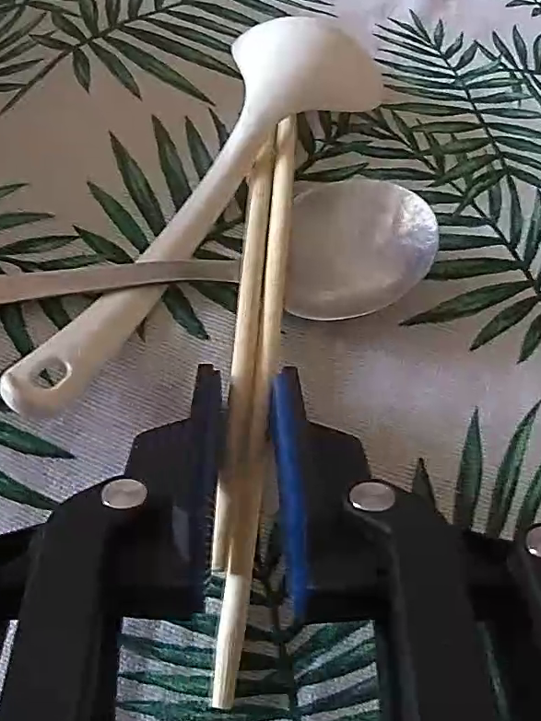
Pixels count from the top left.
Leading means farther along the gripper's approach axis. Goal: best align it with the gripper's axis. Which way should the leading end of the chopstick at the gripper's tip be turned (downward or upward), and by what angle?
Turn it 44° downward
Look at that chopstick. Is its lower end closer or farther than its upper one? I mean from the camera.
Closer
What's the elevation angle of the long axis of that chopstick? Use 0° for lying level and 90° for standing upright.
4°
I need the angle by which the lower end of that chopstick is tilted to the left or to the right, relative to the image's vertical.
7° to the left
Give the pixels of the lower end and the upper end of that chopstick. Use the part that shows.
(x=220, y=708) and (x=291, y=117)
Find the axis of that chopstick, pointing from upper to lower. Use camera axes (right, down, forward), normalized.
x=-0.10, y=0.94, z=-0.34
